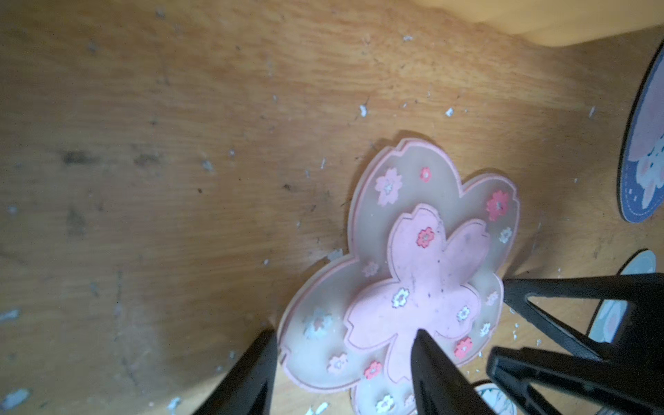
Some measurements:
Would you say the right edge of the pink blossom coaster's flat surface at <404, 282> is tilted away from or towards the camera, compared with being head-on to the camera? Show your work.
Normal (right, down, forward): [0.39, 0.23, -0.89]
Result: Away

